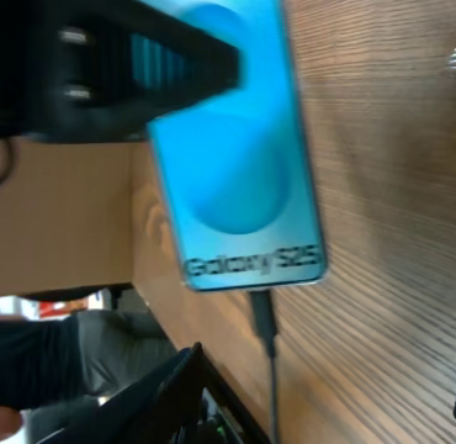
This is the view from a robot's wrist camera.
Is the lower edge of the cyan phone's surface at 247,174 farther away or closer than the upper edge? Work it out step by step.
Normal (right, down, forward): (-0.43, 0.24, -0.87)
Result: farther away
